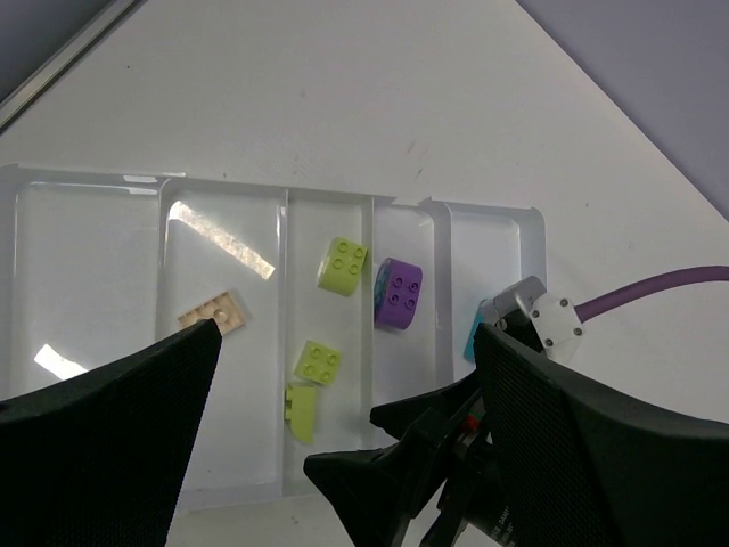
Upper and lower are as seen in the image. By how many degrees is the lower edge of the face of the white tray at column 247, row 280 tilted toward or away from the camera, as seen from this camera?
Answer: toward the camera by 5°
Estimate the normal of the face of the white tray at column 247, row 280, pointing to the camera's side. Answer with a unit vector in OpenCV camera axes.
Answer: [0.31, -0.10, -0.95]
